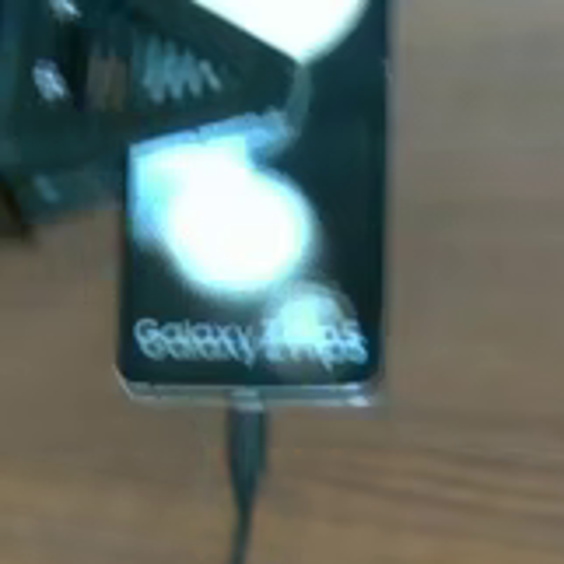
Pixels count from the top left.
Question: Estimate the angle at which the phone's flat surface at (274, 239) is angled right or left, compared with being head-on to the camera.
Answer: 3 deg right

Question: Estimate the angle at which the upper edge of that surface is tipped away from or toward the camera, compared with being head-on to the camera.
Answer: 22 deg away from the camera

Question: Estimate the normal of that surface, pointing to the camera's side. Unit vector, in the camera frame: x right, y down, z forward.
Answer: (0.06, -0.34, -0.94)

